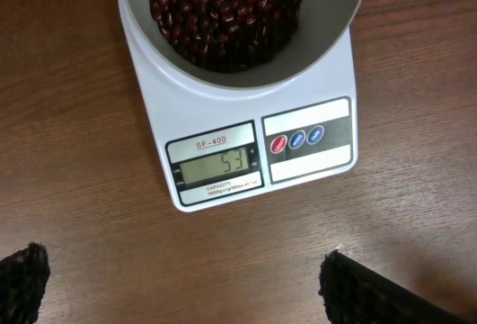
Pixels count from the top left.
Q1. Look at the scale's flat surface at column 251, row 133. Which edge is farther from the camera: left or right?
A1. the right edge

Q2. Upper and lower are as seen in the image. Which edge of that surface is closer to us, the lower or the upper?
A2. the upper edge

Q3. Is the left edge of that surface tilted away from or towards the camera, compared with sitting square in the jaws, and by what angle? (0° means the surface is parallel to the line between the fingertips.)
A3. towards the camera by 4 deg

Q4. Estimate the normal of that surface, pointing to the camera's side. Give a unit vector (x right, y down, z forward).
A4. (0.23, 0.31, -0.92)

